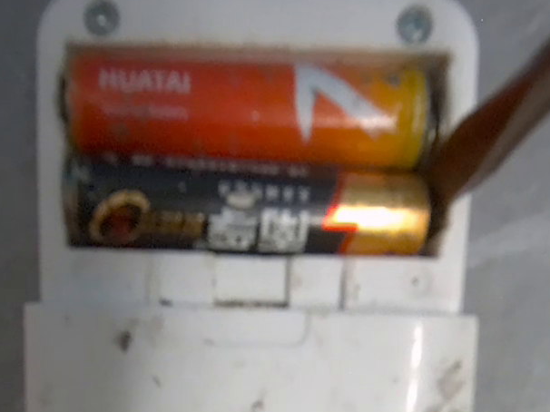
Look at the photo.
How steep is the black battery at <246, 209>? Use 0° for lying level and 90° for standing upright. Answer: 8 degrees
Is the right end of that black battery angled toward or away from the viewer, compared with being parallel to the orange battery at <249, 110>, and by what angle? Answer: Toward by 1 degree
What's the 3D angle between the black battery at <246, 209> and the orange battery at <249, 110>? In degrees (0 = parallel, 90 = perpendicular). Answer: 1 degree
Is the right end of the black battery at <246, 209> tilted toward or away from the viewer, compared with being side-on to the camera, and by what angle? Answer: Away by 1 degree
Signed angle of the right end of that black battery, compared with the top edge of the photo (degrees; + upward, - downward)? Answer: -2
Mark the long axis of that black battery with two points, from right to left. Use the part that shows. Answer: <430, 214> and <63, 203>
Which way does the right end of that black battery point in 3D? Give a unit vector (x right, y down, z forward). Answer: x=1.00, y=0.04, z=0.06
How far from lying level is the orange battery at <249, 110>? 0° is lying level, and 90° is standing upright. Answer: 9 degrees
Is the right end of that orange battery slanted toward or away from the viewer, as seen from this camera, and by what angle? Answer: Away by 2 degrees
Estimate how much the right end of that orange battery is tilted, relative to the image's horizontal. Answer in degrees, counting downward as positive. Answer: 3
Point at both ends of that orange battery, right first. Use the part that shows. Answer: <436, 119> and <62, 101>
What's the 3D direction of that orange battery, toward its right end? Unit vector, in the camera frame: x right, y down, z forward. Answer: x=1.00, y=0.05, z=0.07
